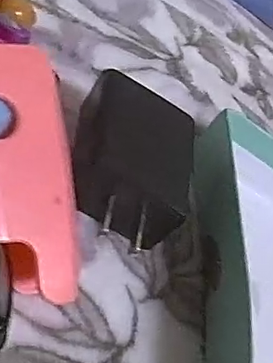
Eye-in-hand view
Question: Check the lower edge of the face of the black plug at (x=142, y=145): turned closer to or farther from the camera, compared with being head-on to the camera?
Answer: closer

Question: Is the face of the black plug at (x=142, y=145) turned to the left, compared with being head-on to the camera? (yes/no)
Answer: no

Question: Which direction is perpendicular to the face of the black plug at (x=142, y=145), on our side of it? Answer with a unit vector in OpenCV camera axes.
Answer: (0.51, -0.51, -0.69)

